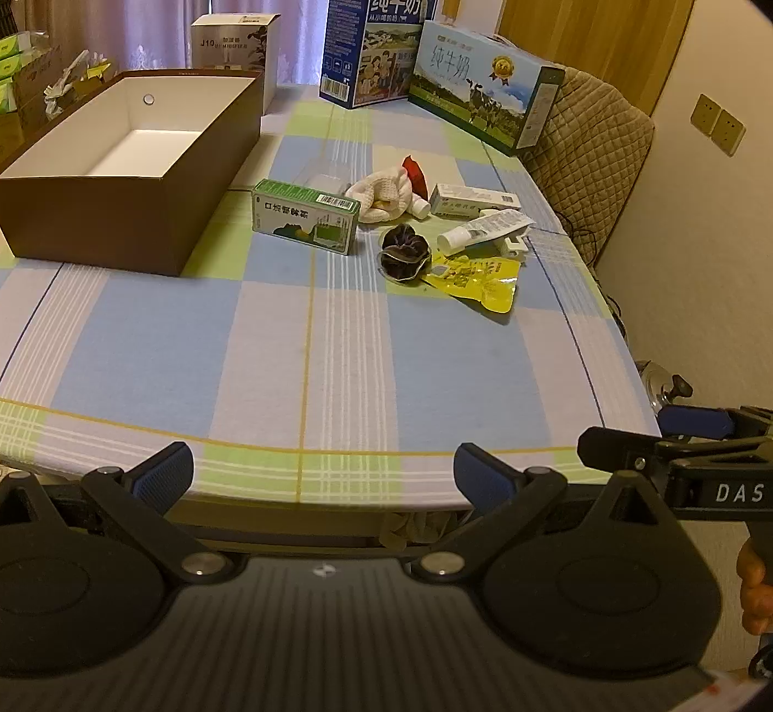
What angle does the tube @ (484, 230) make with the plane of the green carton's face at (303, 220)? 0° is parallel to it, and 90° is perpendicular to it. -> 43 deg
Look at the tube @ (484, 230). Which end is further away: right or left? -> The right end
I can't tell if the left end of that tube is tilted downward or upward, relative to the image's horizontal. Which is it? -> Downward
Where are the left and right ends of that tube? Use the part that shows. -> (436, 245) and (531, 215)
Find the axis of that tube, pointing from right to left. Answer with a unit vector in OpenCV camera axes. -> x=-0.85, y=0.38, z=-0.37
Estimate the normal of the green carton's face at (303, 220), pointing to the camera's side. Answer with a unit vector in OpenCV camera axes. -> x=-0.20, y=0.74, z=-0.64
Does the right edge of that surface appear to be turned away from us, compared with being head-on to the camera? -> Nope
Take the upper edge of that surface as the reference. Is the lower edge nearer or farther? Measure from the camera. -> Farther
